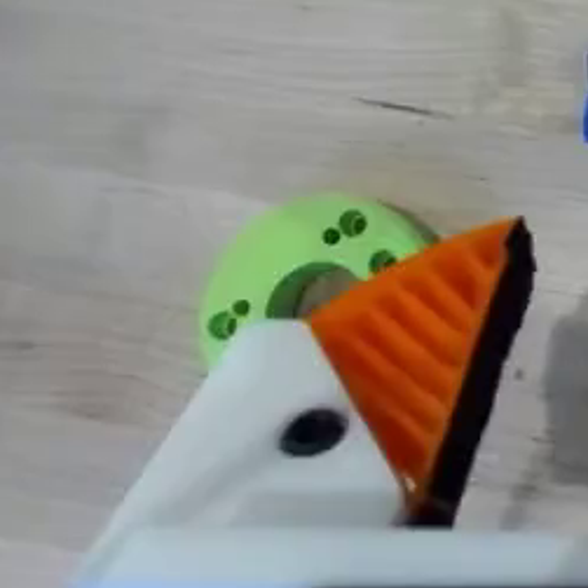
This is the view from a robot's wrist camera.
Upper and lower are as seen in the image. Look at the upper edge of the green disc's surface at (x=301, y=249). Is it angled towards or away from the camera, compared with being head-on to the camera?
Away.
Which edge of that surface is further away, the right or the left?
Left.
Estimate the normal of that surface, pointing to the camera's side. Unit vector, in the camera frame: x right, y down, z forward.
[-0.47, -0.11, -0.87]
